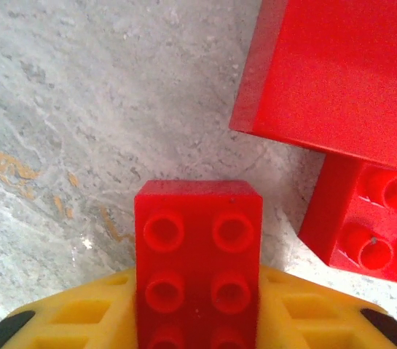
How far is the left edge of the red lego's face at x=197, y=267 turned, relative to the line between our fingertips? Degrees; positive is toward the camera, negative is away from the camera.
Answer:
1
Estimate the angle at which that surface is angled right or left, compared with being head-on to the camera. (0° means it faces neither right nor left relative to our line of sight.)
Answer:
2 deg right
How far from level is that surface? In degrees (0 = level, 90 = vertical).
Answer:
2 deg
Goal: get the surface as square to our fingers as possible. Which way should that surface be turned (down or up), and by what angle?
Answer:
turn it 17 deg down
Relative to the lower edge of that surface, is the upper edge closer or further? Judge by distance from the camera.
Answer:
closer
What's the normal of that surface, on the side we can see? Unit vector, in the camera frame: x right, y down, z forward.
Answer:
(0.04, 0.14, -0.99)
